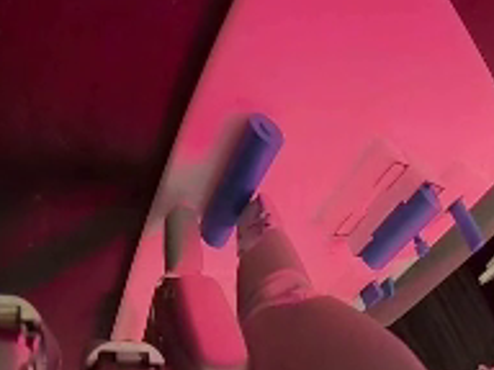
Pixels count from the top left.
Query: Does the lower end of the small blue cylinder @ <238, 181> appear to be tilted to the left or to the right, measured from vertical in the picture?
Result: to the left
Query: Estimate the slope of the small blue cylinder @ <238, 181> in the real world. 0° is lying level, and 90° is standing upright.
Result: 2°
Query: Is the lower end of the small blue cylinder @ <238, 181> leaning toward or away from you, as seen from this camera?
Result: away from me
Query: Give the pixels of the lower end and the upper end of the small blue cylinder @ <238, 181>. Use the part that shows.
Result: <207, 241> and <270, 122>
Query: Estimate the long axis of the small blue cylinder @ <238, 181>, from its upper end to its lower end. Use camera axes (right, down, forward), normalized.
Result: x=-0.46, y=0.68, z=0.57
